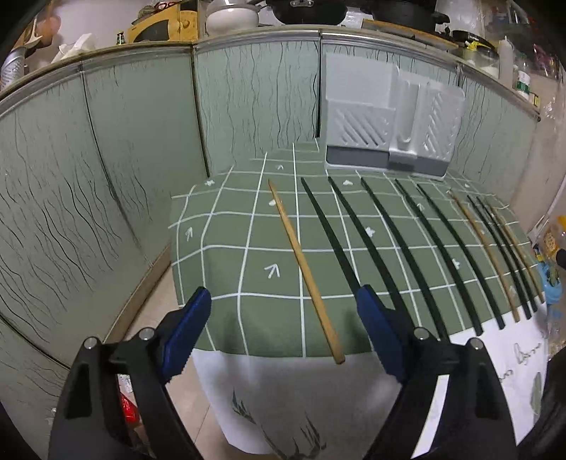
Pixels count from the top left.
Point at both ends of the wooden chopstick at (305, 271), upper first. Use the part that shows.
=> (269, 179) and (341, 363)
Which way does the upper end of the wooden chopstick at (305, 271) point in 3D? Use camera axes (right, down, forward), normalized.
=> x=-0.24, y=-0.65, z=0.72
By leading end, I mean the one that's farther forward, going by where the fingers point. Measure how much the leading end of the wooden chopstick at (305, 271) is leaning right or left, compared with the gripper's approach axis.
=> 15 degrees left
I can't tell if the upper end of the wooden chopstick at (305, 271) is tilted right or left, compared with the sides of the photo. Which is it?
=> left
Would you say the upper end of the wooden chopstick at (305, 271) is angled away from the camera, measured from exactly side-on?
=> yes
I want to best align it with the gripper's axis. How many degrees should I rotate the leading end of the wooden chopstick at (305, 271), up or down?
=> turn it 28 degrees down
